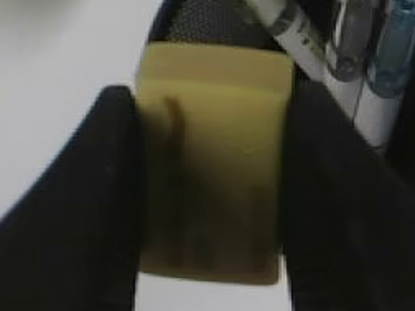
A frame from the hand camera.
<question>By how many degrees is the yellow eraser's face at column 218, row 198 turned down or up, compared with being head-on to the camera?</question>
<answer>36° down.</answer>
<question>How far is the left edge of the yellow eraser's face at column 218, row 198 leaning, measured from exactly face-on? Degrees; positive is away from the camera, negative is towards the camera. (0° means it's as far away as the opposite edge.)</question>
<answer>5</answer>
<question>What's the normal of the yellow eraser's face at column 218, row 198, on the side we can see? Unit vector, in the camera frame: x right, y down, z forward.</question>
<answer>[-0.08, 0.54, -0.84]</answer>
